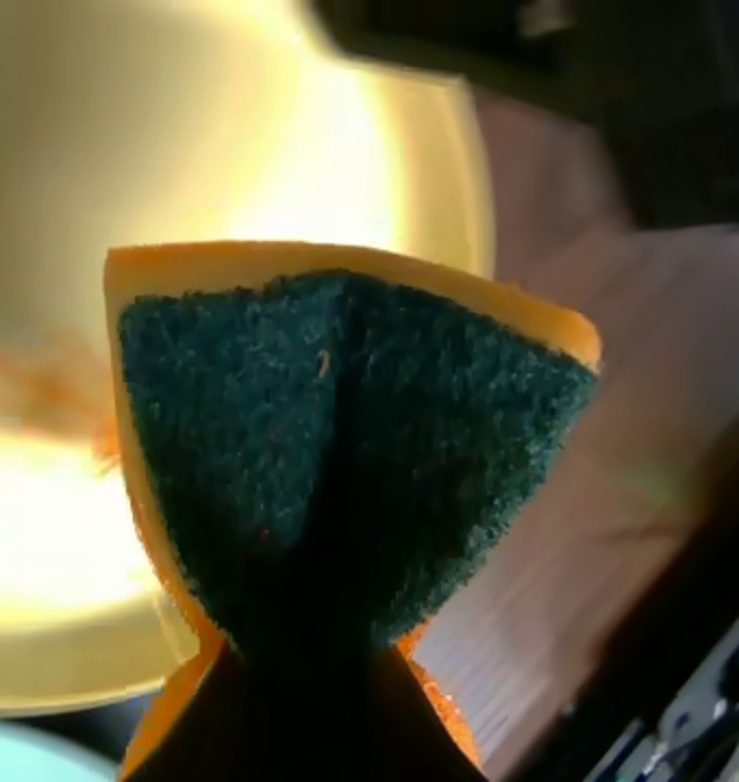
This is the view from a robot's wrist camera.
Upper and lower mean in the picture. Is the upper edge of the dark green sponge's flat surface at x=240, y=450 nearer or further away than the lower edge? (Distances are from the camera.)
nearer
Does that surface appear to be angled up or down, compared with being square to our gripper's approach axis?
up
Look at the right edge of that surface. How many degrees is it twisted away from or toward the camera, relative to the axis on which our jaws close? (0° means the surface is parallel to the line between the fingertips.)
away by 6 degrees
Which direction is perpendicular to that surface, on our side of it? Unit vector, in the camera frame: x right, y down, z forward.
(0.20, 0.08, -0.98)
